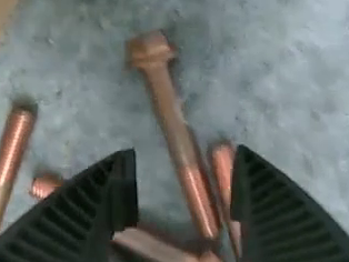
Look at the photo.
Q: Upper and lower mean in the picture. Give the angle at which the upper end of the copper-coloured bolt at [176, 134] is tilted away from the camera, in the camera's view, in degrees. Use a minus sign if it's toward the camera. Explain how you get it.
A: Ends: upper [143, 34]; lower [212, 240]
Axis, lower to upper (right, down, forward): (-0.31, -0.94, -0.16)
Result: -10
